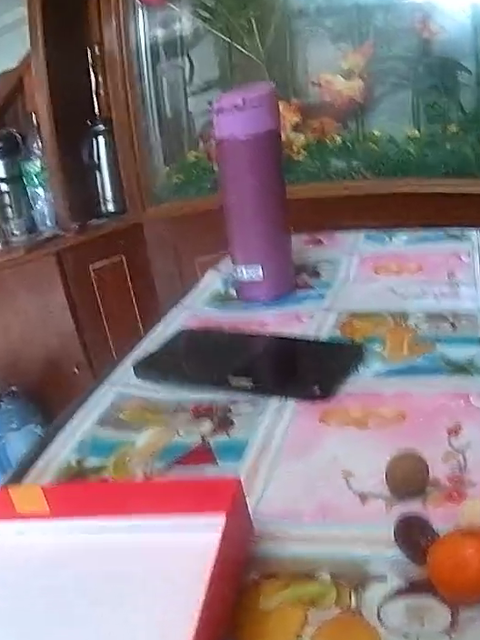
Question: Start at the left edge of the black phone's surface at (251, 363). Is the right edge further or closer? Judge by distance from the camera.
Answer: Closer.

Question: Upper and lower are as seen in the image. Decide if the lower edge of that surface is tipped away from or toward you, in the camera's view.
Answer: Toward.

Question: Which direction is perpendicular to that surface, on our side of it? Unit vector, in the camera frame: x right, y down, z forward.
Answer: (-0.15, -0.91, -0.39)

